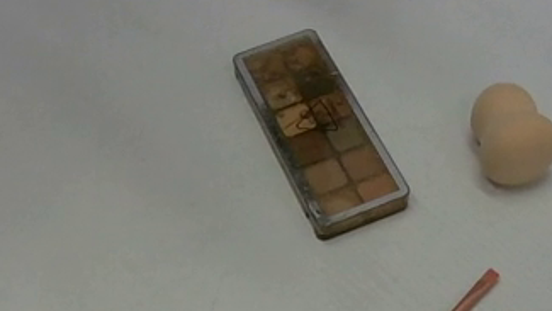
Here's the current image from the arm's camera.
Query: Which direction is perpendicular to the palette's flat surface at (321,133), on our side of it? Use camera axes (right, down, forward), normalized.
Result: x=-0.09, y=-0.61, z=-0.78
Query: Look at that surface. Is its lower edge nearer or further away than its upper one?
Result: nearer
